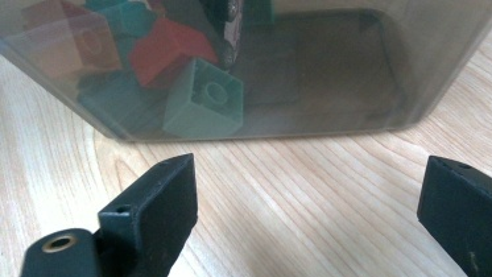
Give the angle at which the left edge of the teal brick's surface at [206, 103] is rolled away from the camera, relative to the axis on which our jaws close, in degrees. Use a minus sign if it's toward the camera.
0

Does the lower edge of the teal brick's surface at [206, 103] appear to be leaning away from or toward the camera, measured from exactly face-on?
Away from the camera

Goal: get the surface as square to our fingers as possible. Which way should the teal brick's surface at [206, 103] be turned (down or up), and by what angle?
Turn it up by 42 deg

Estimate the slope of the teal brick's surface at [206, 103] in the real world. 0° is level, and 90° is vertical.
86 deg

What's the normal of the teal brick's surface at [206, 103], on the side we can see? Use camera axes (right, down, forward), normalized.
(-0.06, 0.83, -0.56)

